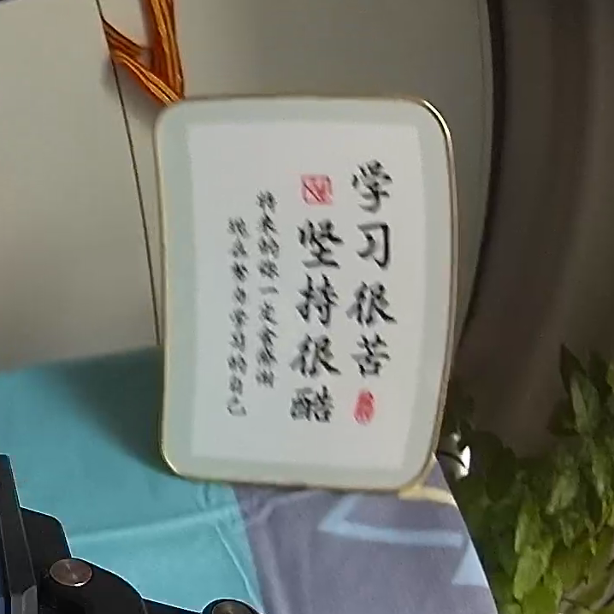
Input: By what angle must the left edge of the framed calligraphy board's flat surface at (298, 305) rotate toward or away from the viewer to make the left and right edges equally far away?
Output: turn it away from the viewer by 5 degrees
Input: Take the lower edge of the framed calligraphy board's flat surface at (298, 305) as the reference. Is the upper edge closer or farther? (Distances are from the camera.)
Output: closer
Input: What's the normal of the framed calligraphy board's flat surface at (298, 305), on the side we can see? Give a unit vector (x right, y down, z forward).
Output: (0.11, 0.15, -0.98)
